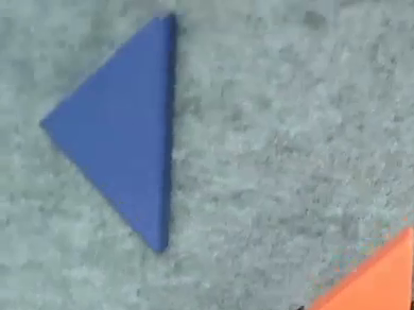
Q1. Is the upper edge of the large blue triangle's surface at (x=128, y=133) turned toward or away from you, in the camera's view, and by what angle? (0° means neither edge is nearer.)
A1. 9° toward.

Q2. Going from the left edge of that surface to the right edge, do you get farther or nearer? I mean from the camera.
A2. Nearer.

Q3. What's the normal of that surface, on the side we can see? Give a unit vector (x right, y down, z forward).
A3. [-0.25, 0.17, -0.95]

